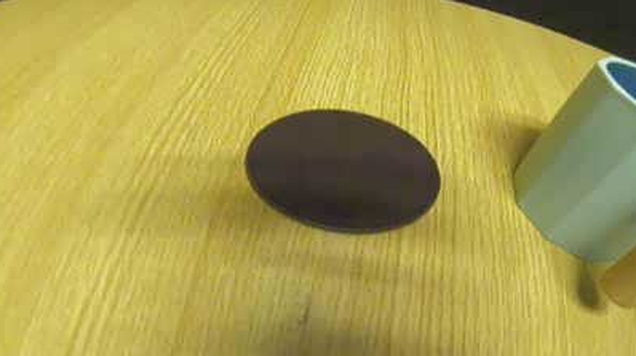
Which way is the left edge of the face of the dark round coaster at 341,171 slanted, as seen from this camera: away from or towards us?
Towards us
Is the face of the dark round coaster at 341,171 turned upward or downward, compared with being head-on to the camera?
Upward
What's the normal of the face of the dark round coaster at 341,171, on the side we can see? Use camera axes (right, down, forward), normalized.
x=0.11, y=-0.69, z=-0.71
